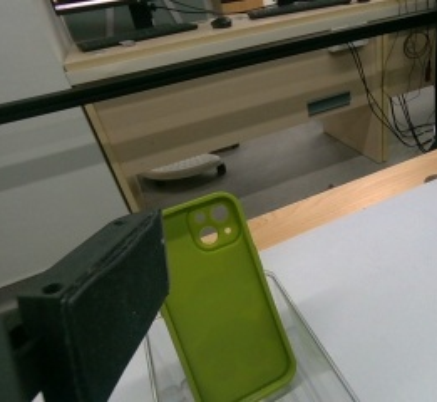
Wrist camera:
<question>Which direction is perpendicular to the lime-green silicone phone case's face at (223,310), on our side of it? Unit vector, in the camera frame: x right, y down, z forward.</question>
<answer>[0.08, -0.06, -0.99]</answer>
